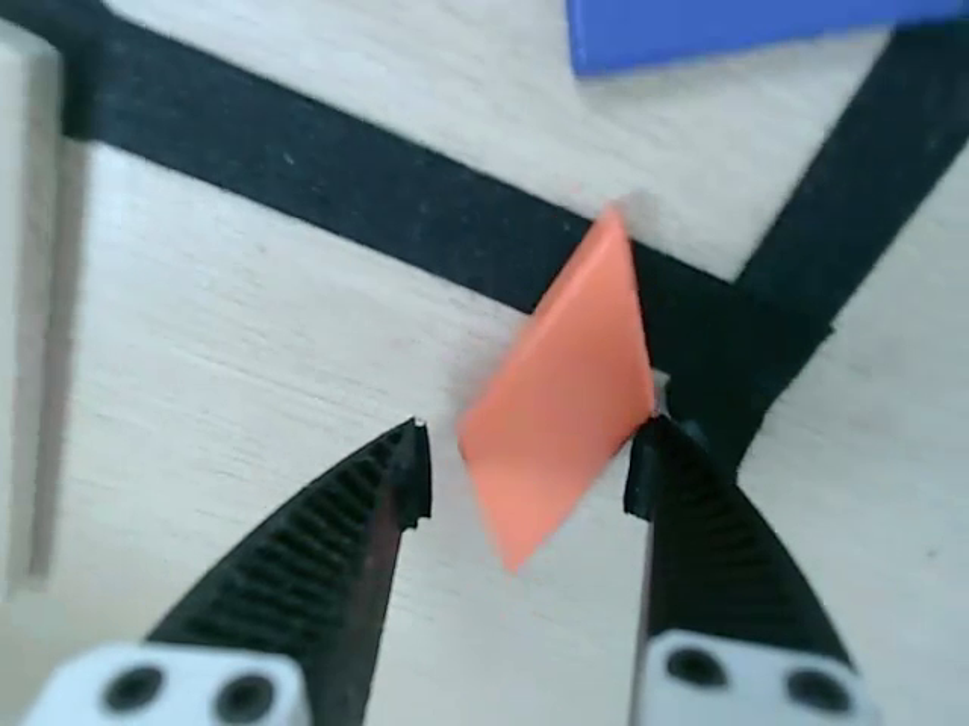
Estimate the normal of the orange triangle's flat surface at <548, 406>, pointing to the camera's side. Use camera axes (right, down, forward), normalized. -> x=-0.10, y=0.50, z=-0.86
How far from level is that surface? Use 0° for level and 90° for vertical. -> 3 degrees
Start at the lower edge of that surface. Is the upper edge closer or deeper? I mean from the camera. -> Closer
